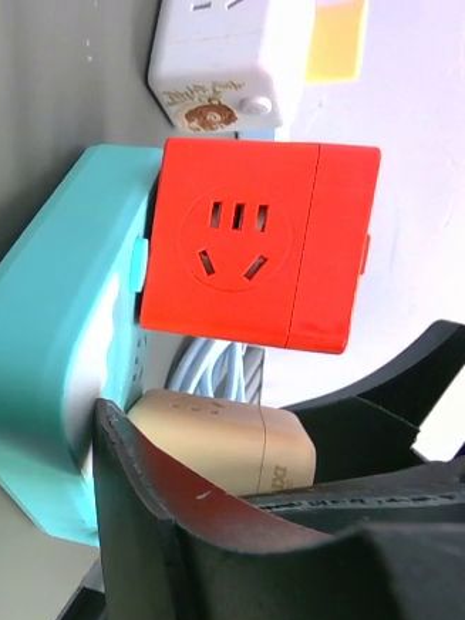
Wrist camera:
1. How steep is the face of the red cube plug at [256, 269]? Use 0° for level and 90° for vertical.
77 degrees
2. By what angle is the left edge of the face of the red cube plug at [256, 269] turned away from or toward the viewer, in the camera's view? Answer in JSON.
{"direction": "toward", "degrees": 4}
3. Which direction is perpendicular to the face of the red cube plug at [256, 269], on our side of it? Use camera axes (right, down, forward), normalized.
[0.04, -0.07, -1.00]
